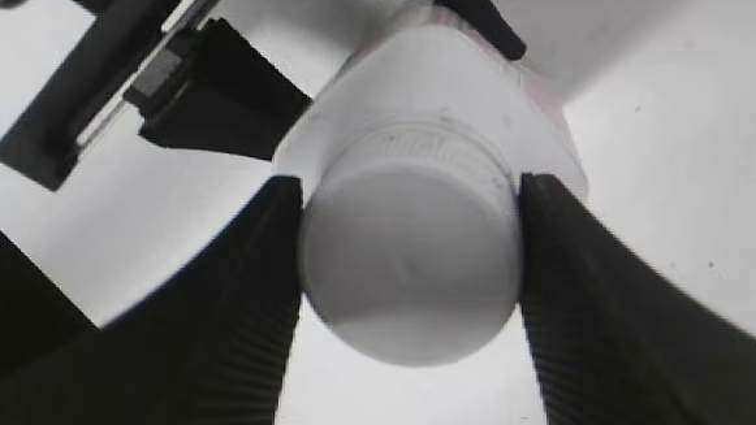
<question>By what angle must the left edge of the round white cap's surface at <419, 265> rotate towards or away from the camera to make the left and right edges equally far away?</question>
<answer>turn it towards the camera by 7 degrees</answer>
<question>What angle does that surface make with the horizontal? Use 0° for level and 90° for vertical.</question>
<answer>4 degrees</answer>
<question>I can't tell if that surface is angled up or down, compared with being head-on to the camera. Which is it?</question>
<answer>down</answer>
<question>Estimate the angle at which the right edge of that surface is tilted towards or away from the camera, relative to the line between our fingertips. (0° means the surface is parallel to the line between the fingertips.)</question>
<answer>towards the camera by 8 degrees</answer>
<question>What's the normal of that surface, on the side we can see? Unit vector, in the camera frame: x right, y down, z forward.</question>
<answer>[-0.17, 0.39, -0.90]</answer>
